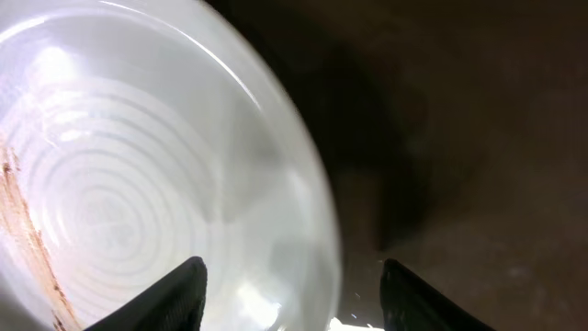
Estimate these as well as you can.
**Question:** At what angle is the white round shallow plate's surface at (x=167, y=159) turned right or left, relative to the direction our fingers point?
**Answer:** Left by 11 degrees.

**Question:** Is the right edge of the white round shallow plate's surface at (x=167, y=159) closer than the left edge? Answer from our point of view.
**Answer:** Yes.

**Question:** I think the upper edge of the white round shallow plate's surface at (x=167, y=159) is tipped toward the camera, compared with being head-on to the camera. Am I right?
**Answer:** Yes.

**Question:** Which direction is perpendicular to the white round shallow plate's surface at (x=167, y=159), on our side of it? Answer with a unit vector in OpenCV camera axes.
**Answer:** [-0.19, 0.25, -0.95]

